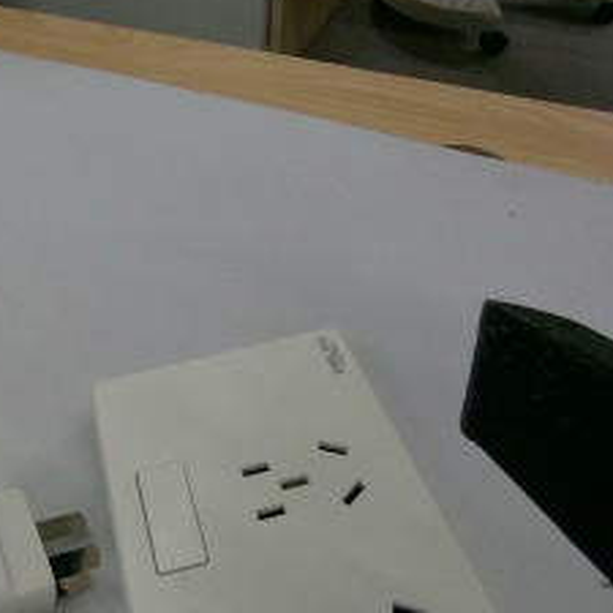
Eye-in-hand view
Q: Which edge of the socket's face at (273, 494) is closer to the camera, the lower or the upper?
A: lower
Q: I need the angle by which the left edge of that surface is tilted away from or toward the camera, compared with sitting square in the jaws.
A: away by 6°
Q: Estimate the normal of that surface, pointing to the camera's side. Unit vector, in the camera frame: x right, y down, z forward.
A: [0.10, -0.65, -0.76]
